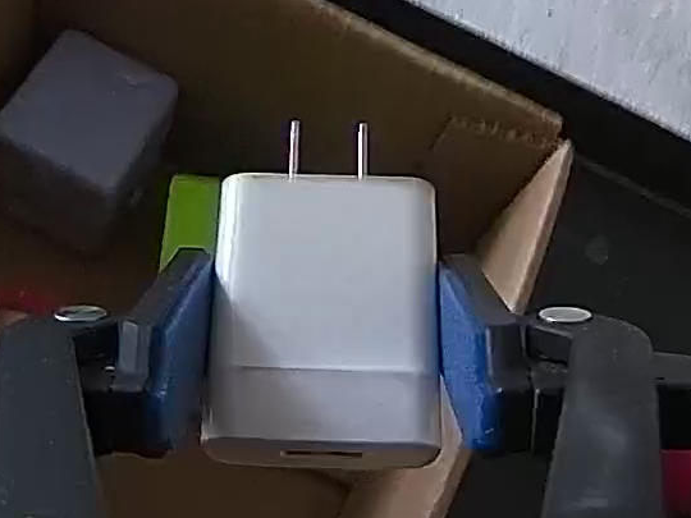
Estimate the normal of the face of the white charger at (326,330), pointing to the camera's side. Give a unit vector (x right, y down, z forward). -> [0.01, -0.38, -0.92]
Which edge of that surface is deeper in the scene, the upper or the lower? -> Upper
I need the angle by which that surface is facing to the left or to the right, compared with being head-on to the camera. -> 0°
